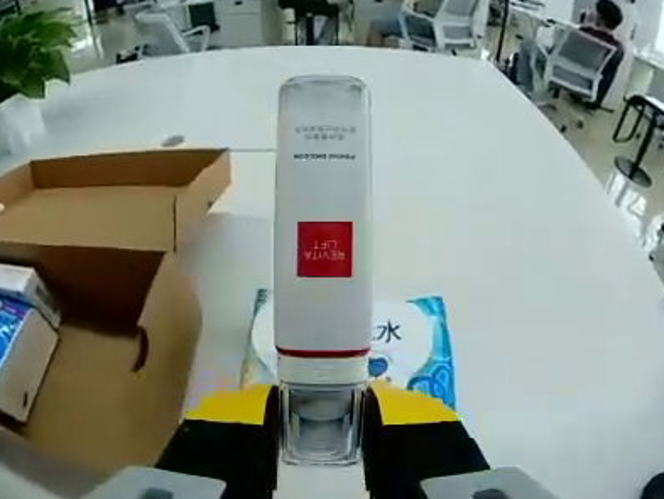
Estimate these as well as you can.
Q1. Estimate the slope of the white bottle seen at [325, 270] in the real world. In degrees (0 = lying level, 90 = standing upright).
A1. 48 degrees

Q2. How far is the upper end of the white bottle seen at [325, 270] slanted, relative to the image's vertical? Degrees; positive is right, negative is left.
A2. 0

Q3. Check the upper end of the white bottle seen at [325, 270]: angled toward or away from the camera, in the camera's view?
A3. toward

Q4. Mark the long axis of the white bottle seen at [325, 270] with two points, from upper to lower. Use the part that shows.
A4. [324, 76] and [322, 462]

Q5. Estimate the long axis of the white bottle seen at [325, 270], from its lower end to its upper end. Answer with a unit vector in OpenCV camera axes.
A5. [0.00, -1.00, -0.09]

